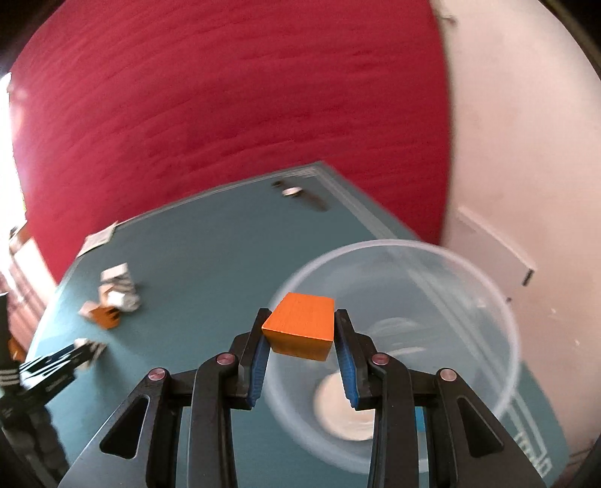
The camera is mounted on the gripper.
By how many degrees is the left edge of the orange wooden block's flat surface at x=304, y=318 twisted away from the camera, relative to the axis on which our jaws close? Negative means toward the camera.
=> -3
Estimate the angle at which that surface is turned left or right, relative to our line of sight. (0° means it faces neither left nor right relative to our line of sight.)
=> 5 degrees right.
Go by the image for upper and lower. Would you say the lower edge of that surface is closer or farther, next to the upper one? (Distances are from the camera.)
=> Closer.
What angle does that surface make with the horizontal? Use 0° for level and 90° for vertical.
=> 22 degrees.
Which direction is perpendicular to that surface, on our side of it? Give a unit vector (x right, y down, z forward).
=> (0.05, -0.95, -0.30)
